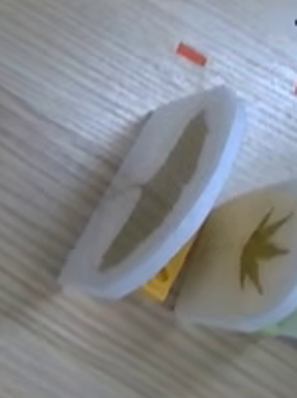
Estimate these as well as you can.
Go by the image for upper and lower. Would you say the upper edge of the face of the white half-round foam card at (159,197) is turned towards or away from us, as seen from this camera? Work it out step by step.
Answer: Normal (right, down, forward): (-0.78, -0.55, -0.31)
Result: Away
